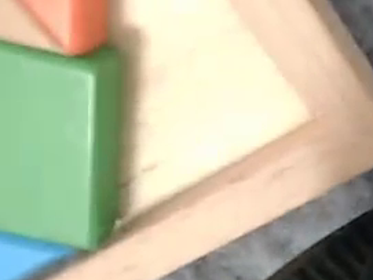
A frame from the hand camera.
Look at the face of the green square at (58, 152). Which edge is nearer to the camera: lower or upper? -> upper
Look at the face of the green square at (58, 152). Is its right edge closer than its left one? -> yes
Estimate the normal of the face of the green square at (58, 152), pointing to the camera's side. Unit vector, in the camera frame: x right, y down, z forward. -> x=-0.38, y=0.44, z=-0.81
